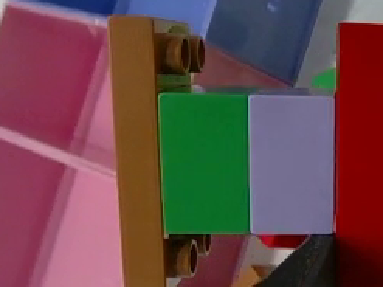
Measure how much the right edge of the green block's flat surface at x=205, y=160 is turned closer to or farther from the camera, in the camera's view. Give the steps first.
Normal (right, down, forward): (-0.21, 0.14, -0.97)
Result: Closer by 11 deg
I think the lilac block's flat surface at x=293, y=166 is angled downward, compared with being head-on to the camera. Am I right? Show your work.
Normal (right, down, forward): (-0.21, 0.15, -0.97)
Result: Yes
